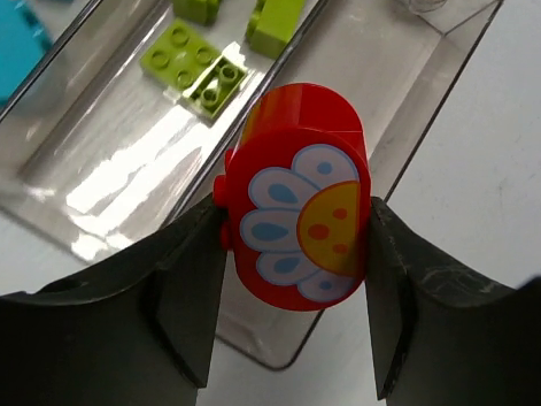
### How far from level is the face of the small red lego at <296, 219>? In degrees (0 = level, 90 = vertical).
33 degrees

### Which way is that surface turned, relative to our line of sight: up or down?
Down

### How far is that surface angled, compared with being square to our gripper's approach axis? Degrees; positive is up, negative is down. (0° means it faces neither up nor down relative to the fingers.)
28

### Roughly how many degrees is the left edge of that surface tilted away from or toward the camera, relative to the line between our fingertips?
0 degrees

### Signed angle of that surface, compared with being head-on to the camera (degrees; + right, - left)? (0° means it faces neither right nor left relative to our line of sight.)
-2

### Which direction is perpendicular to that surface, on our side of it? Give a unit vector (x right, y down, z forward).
(-0.09, 0.48, -0.87)

